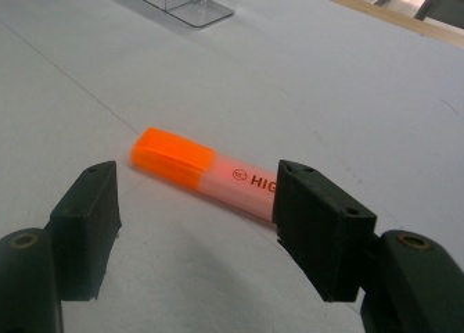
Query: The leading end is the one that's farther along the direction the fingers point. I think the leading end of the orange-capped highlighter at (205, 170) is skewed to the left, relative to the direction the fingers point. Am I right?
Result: yes
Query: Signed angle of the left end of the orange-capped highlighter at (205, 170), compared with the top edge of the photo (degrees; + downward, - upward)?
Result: -23
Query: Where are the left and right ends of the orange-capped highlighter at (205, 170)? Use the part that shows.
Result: (136, 141) and (277, 202)
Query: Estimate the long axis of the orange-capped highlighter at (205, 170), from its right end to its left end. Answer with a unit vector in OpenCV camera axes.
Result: (-0.92, -0.39, 0.03)
